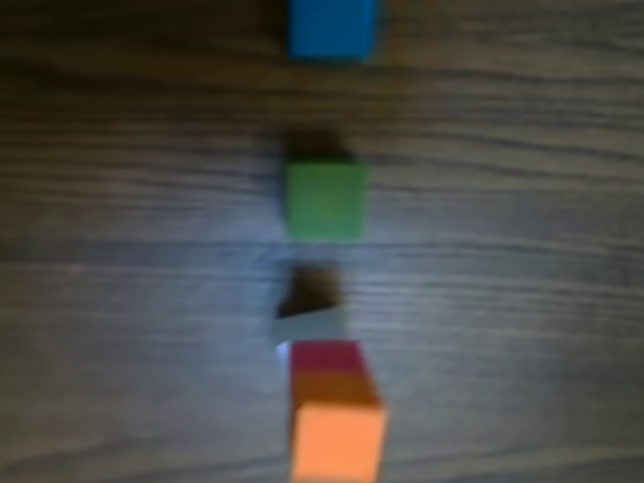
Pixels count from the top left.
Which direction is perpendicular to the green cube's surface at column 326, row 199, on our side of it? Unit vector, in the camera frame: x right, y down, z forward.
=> [0.09, 0.22, -0.97]
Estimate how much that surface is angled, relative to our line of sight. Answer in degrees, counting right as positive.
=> 6
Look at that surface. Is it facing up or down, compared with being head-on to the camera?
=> Down
